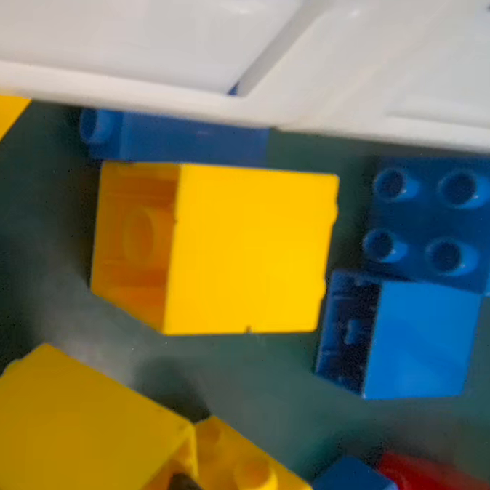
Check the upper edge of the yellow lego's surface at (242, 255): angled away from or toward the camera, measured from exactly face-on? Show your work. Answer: Normal (right, down, forward): x=0.67, y=0.16, z=-0.73
Result: Toward the camera.
